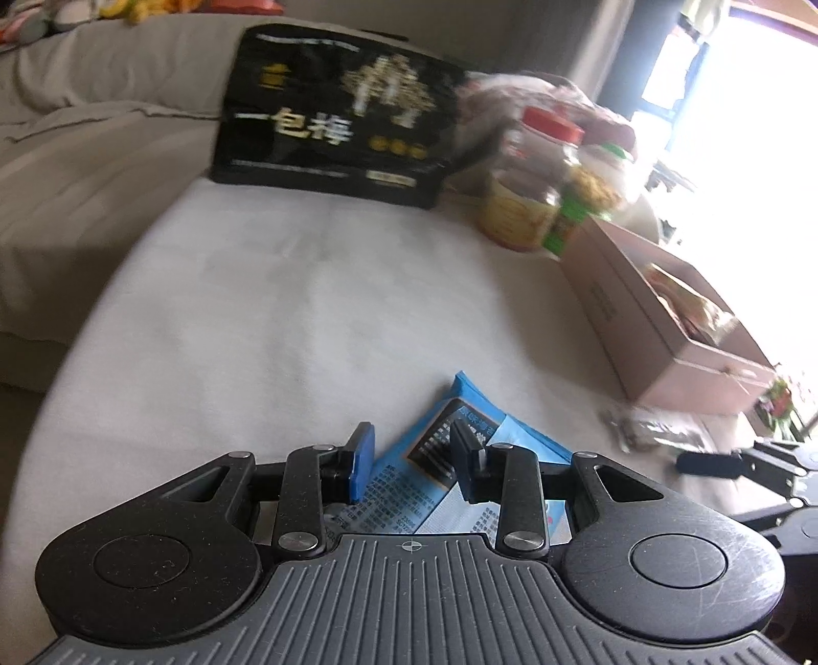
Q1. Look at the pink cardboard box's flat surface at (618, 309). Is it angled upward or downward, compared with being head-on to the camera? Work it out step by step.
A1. Normal (right, down, forward): x=-0.95, y=-0.23, z=-0.20
Result: Upward

